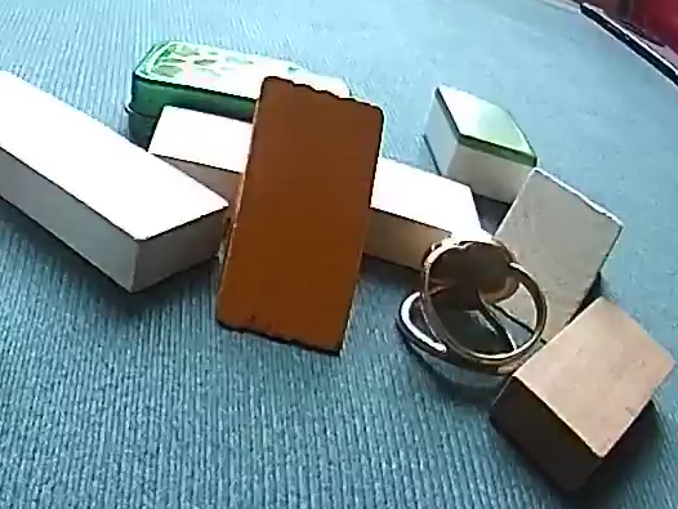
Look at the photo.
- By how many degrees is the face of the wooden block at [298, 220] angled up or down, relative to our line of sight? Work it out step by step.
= Normal (right, down, forward): x=0.22, y=-0.15, z=-0.96
Result: Up by 11°.
